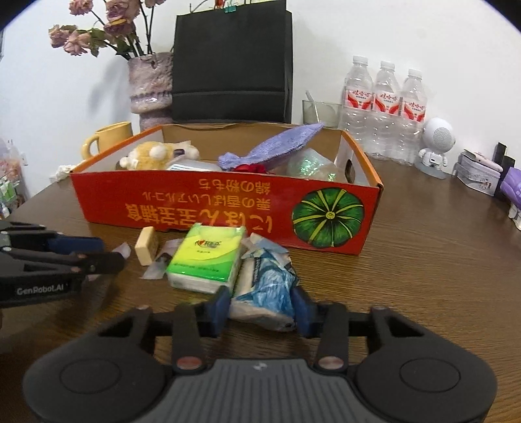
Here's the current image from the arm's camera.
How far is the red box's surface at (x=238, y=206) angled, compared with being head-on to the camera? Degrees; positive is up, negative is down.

-33

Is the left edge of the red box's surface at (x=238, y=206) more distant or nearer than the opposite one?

More distant.

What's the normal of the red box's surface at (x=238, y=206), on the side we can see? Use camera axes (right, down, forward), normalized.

[-0.18, 0.55, -0.82]

